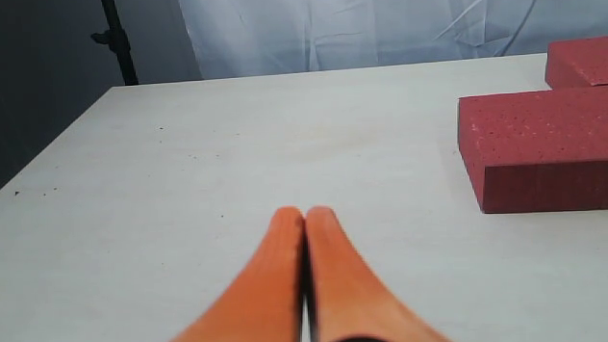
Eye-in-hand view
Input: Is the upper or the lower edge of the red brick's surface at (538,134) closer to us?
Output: lower
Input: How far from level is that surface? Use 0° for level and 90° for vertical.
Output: 0 deg
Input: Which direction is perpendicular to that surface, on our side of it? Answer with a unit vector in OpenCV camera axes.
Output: x=-0.13, y=-0.81, z=-0.57
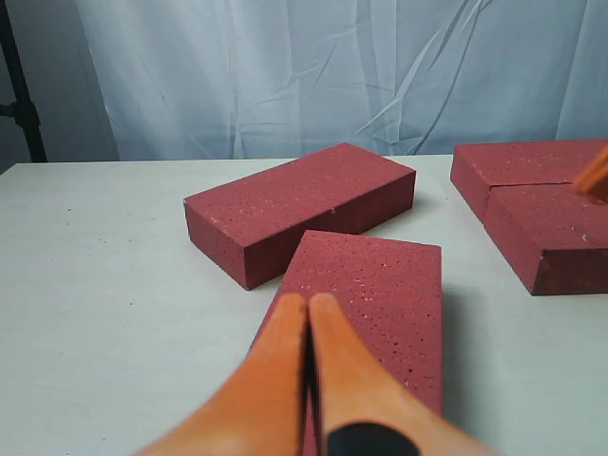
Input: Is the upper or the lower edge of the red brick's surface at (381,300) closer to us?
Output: lower
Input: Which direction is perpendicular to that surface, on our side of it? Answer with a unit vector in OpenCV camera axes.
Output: x=-0.01, y=-0.85, z=-0.53
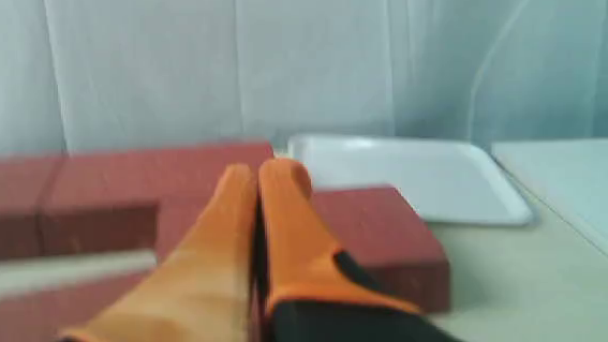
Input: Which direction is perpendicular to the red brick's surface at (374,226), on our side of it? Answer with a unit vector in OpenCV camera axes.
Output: x=0.02, y=-0.88, z=-0.47
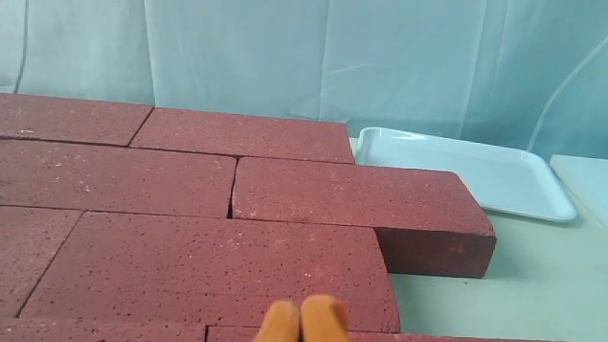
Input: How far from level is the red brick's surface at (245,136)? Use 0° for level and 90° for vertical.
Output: 1 deg
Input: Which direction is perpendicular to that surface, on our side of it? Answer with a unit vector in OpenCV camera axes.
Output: x=0.10, y=-0.88, z=-0.46
